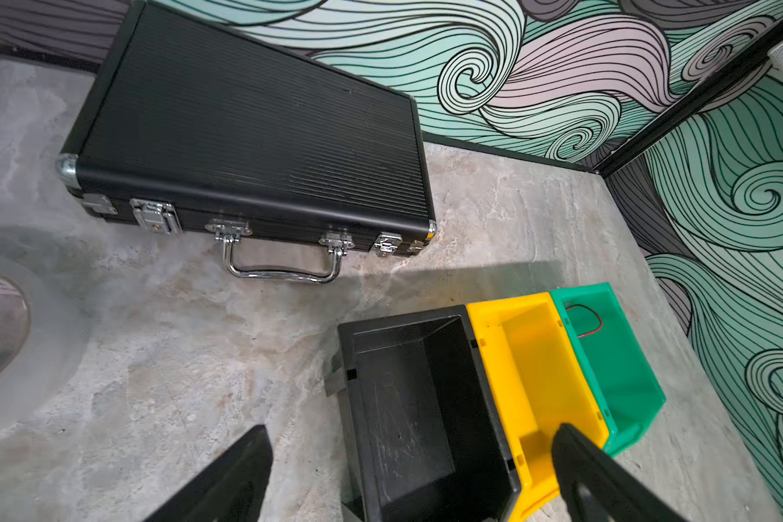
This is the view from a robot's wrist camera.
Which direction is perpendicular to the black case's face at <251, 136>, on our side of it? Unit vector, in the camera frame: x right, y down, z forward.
[0.36, -0.43, -0.83]
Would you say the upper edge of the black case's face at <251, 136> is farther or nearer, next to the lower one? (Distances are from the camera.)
farther
